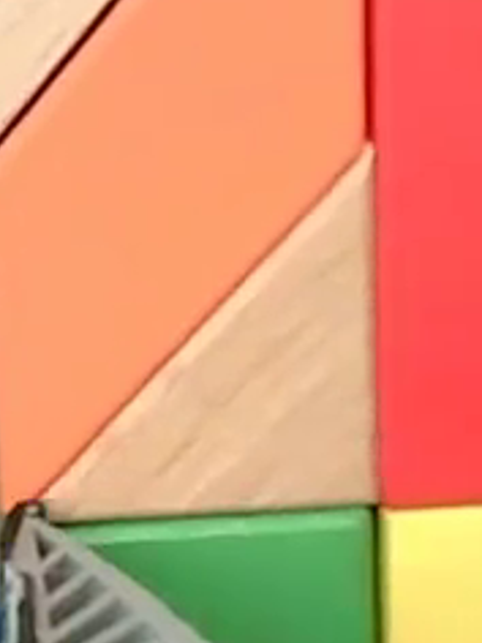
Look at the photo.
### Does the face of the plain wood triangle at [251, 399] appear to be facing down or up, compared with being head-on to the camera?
Down.

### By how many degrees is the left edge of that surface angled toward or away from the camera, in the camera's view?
11 deg toward the camera.

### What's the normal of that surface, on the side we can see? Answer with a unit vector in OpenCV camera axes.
(0.18, 0.25, -0.95)

